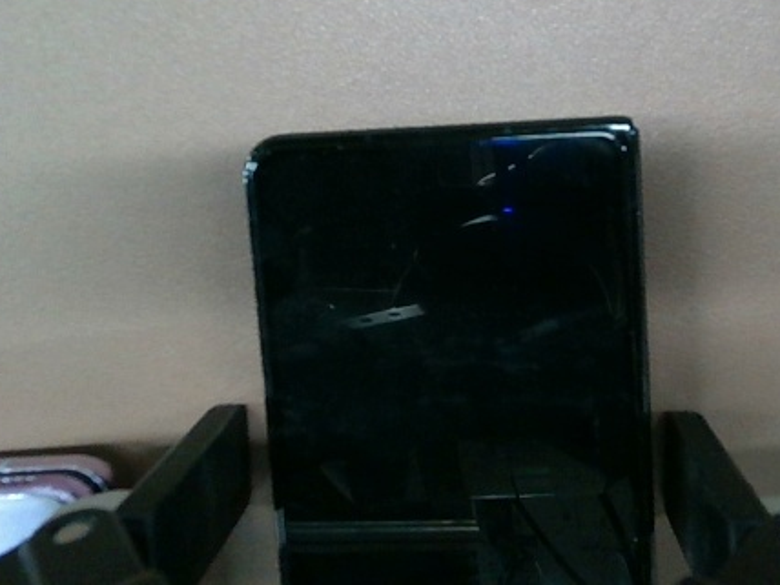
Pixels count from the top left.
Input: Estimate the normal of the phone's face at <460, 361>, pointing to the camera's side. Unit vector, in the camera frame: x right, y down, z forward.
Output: x=-0.20, y=0.30, z=-0.93
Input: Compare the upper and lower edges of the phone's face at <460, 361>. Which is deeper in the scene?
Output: The lower edge.
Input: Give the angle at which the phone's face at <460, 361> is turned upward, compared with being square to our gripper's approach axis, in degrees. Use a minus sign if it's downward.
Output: -1
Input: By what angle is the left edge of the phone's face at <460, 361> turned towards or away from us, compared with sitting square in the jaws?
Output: 3° away from us.
